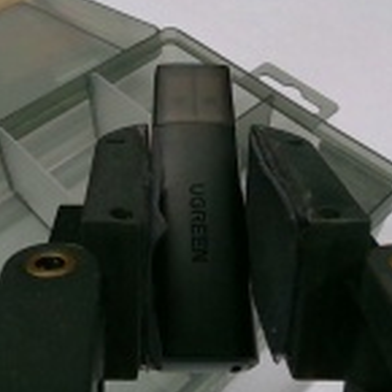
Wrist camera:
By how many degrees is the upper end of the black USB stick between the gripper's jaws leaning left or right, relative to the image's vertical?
4° left.
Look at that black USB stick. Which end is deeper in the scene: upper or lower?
The upper end.
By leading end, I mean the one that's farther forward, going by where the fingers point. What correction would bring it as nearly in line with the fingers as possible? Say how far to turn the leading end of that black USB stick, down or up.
Turn it 43° down.
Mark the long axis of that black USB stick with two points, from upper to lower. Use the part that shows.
(191, 64) and (209, 369)
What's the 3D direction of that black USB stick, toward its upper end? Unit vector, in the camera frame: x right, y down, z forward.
x=-0.05, y=-0.89, z=0.45
